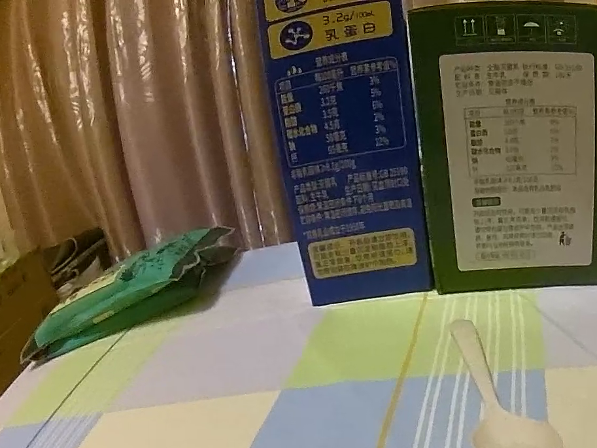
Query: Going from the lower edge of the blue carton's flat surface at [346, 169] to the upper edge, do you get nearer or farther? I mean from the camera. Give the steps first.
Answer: Normal (right, down, forward): [-0.24, 0.28, -0.93]
Result: Nearer.
